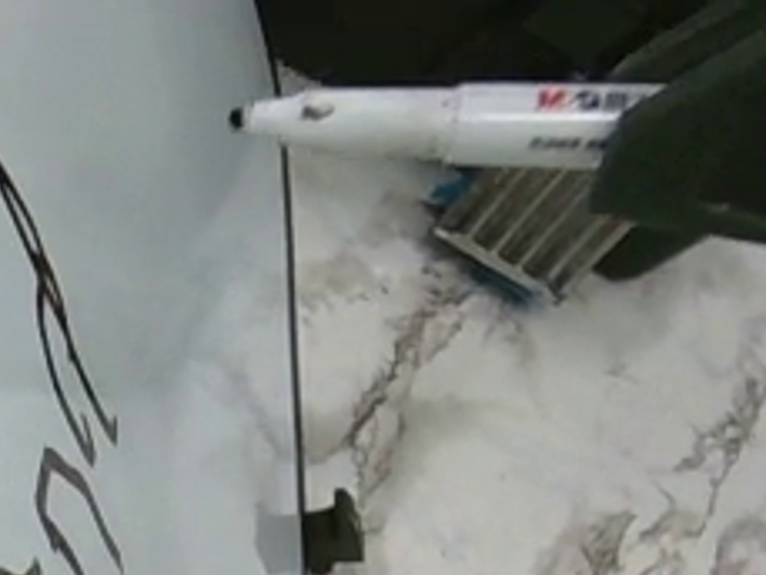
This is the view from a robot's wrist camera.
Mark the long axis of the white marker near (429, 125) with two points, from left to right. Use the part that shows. (232, 118) and (643, 132)
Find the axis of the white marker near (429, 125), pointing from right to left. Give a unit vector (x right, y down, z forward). x=-0.99, y=-0.12, z=-0.03
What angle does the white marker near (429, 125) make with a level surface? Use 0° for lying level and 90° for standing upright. 33 deg
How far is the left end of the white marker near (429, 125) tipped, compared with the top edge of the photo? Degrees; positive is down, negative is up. -2
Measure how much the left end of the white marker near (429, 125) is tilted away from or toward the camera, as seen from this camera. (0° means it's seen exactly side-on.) Toward the camera by 3 deg
